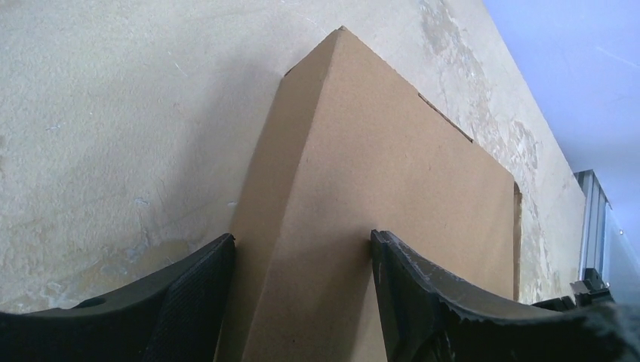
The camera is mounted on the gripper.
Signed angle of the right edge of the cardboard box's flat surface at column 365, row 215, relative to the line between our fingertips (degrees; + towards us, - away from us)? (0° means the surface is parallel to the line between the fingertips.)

-35

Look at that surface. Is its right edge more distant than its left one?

yes

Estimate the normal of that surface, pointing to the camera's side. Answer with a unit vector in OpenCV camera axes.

[0.57, -0.15, -0.81]

